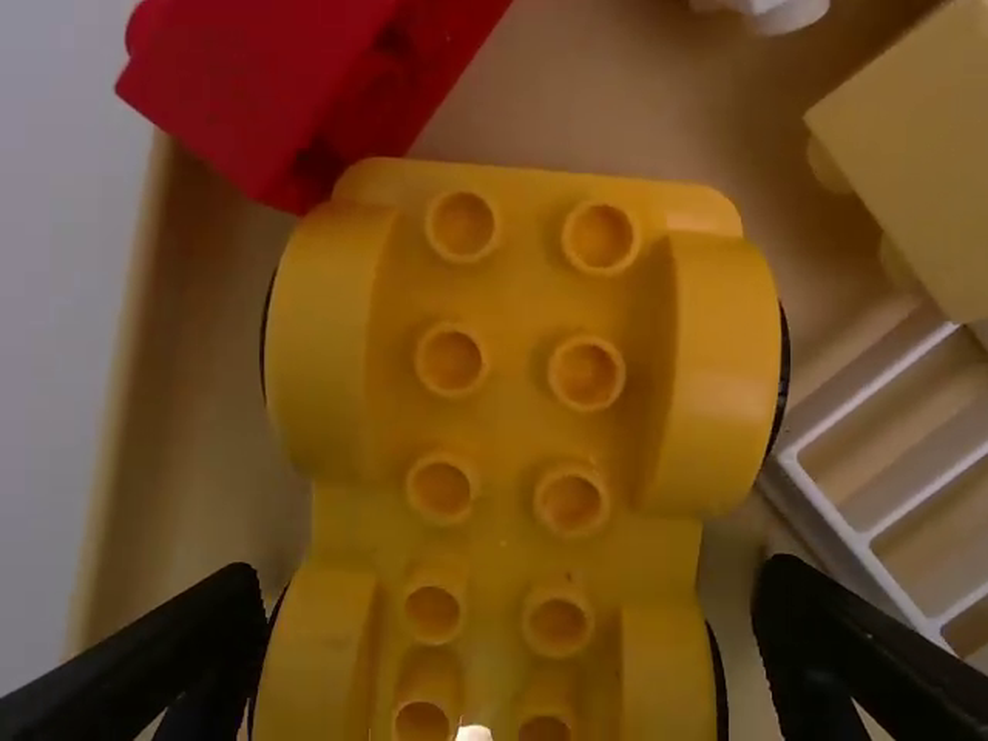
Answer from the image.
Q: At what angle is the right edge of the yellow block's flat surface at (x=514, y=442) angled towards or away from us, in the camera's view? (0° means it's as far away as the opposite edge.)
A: towards by 5°
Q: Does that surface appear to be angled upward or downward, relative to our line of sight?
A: down
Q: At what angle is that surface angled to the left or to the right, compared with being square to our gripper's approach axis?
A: left by 5°
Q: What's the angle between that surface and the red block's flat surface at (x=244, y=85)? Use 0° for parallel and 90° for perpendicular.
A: 2°
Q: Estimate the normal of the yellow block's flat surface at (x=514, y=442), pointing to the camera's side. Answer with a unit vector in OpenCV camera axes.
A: [-0.11, 0.11, -0.99]
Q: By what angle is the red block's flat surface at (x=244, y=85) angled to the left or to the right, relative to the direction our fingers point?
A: left by 5°
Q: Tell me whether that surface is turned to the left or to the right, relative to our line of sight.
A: left
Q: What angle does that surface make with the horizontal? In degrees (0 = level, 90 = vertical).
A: 2°
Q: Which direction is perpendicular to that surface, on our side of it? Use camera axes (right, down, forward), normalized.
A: [-0.10, 0.15, -0.98]
